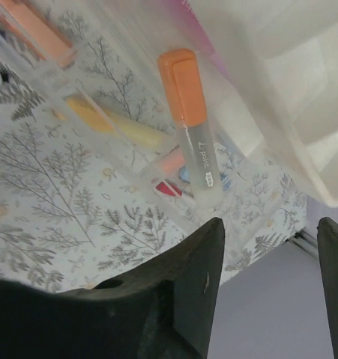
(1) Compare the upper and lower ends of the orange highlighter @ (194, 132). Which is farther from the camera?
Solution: Lower.
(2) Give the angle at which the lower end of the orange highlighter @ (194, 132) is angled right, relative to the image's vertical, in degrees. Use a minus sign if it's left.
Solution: 13
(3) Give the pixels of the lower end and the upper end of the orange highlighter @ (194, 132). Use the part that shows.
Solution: (211, 207) and (175, 49)
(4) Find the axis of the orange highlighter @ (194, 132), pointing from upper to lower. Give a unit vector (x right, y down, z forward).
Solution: x=0.24, y=0.78, z=0.58
